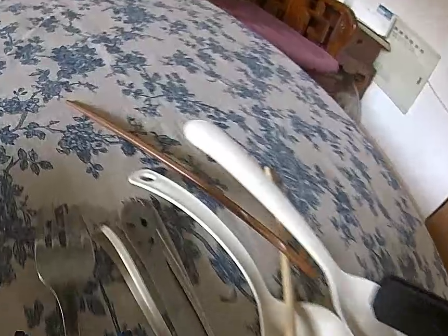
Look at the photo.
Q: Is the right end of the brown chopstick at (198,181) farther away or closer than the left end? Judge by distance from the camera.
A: closer
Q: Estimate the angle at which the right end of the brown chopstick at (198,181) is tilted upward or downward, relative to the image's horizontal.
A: 35 degrees down
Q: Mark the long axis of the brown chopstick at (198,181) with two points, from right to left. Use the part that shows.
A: (316,277) and (66,101)
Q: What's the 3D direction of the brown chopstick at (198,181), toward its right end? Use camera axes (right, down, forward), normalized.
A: x=0.82, y=0.54, z=-0.18
